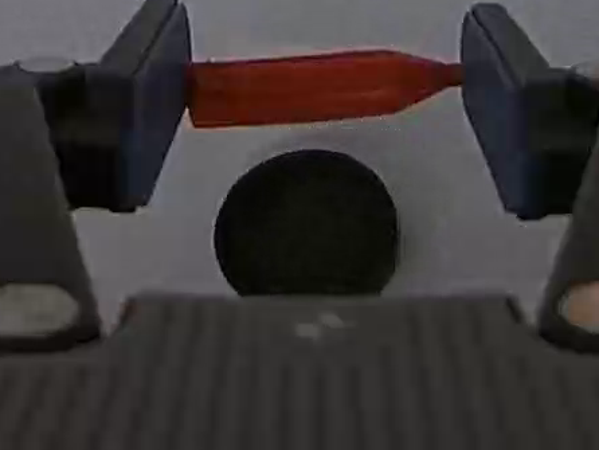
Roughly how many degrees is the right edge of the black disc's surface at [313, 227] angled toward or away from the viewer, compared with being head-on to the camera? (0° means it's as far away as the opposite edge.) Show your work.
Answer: Normal (right, down, forward): (-0.25, -0.21, -0.95)
Result: 14 degrees toward.
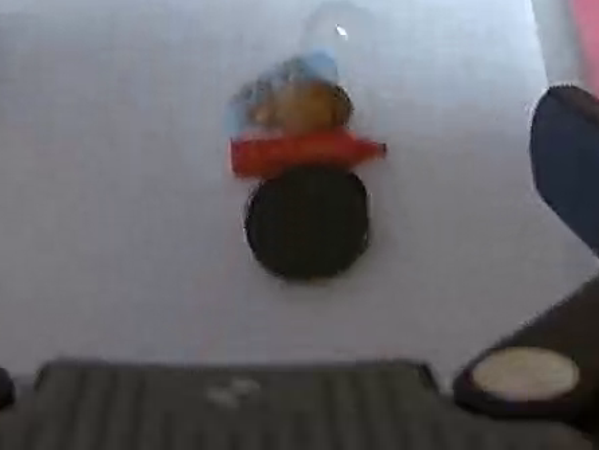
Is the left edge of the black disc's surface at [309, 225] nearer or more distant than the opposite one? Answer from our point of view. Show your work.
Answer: Normal (right, down, forward): (-0.24, -0.44, -0.87)
Result: More distant.
